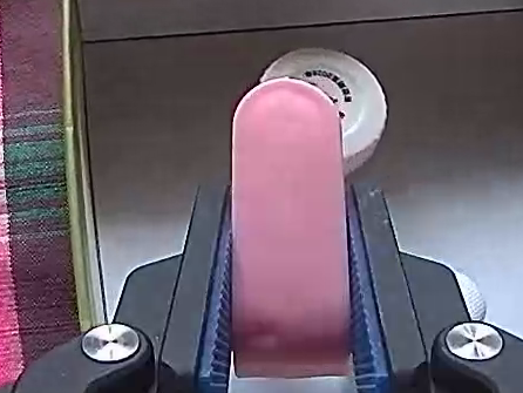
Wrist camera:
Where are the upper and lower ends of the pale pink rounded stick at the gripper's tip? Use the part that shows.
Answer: <286, 79> and <291, 377>
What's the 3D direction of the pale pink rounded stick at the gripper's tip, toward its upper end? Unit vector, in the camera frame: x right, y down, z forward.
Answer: [-0.01, -1.00, 0.09]
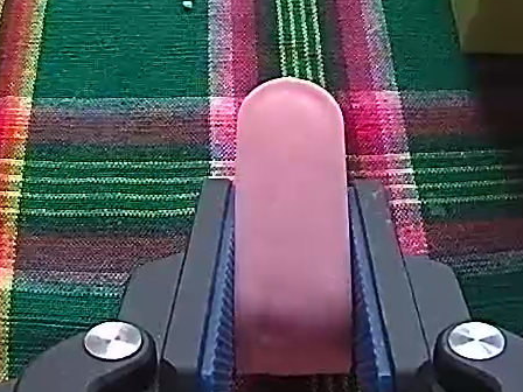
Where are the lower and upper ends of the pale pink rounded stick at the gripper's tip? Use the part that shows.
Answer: <291, 376> and <291, 78>
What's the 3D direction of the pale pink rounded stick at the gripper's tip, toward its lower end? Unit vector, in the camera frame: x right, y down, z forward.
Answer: [-0.01, 0.98, -0.21]
